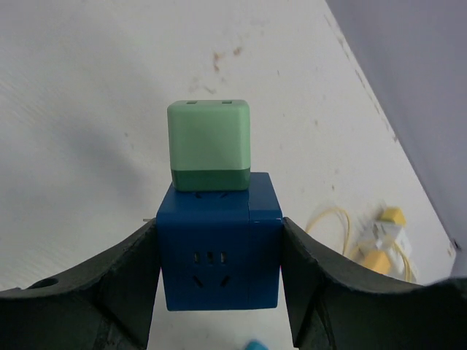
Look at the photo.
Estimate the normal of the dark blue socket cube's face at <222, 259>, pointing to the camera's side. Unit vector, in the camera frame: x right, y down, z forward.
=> x=0.03, y=0.31, z=-0.95
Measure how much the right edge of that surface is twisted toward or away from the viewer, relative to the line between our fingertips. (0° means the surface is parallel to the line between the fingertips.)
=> 2° away from the viewer
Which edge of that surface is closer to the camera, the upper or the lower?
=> The upper edge
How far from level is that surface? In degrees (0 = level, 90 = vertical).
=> 36°
